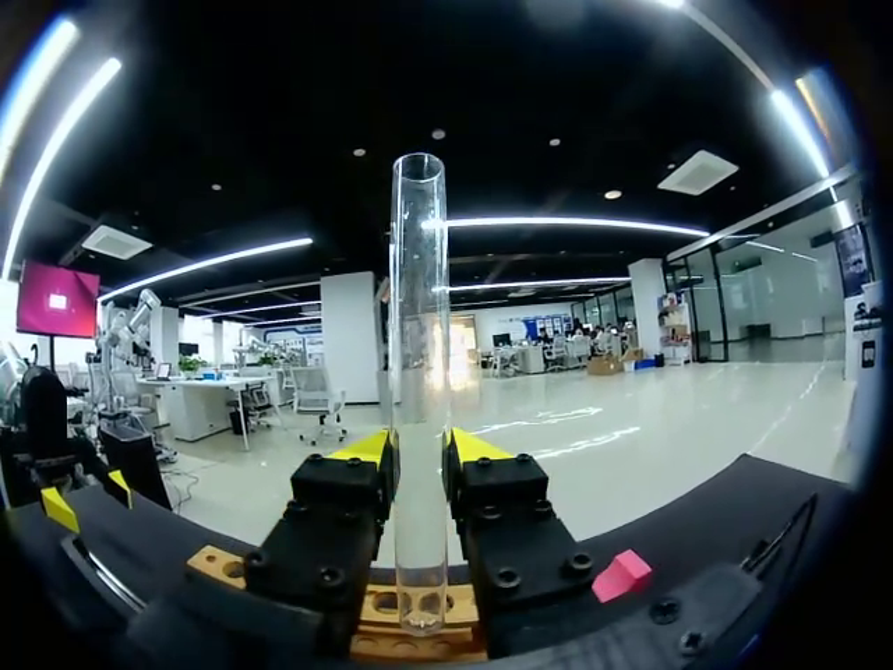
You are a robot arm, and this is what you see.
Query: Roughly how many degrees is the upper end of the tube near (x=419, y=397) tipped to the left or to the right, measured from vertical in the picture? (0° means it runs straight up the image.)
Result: 1° left
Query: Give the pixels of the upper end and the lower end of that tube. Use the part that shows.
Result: (x=415, y=154) and (x=428, y=634)
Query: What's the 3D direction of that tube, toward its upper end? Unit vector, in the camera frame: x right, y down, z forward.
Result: (-0.03, -0.99, 0.12)
